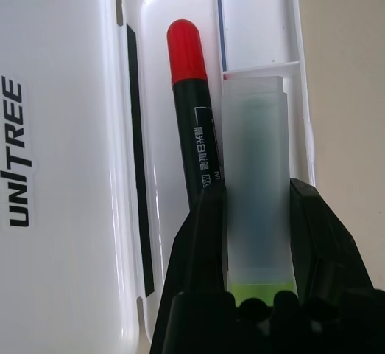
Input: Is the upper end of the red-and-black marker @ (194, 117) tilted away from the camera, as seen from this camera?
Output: yes
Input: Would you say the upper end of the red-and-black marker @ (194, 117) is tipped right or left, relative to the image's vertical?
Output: left
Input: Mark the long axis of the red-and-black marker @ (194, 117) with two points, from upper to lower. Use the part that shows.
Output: (179, 19) and (208, 204)
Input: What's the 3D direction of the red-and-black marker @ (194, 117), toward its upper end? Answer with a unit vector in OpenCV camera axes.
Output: (-0.15, -0.98, 0.11)
